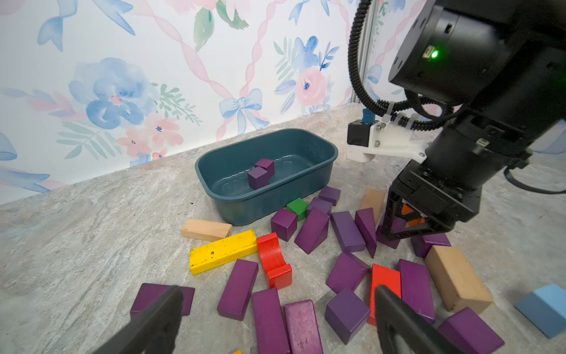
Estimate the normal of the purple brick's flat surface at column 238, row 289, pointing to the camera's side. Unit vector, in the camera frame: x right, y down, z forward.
[-0.02, -0.81, -0.58]
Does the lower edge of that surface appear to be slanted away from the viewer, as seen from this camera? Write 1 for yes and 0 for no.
0
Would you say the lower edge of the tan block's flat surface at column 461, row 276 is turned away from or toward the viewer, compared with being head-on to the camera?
Toward.
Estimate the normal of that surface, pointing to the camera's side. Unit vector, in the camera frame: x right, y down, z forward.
[-0.05, -0.82, -0.57]
